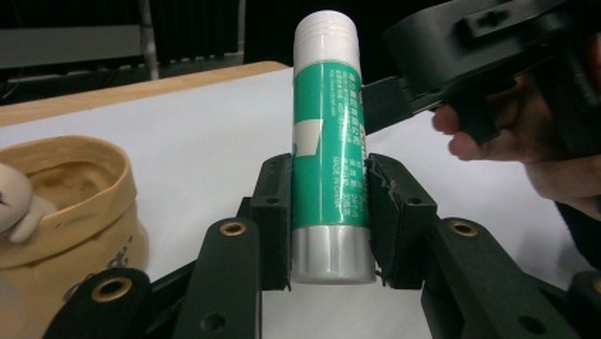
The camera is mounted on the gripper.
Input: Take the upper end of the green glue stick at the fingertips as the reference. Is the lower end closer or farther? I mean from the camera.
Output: Closer
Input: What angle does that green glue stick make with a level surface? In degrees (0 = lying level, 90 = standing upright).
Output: 38 degrees
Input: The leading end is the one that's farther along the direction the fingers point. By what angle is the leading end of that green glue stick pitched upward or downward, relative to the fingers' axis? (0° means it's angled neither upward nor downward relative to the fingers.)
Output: Up by 56 degrees
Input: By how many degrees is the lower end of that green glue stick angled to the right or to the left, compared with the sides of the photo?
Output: Right by 1 degree
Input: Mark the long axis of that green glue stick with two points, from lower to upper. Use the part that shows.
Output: (328, 283) and (324, 11)
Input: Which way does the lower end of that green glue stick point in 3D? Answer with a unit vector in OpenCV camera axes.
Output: [-0.01, 0.96, -0.29]
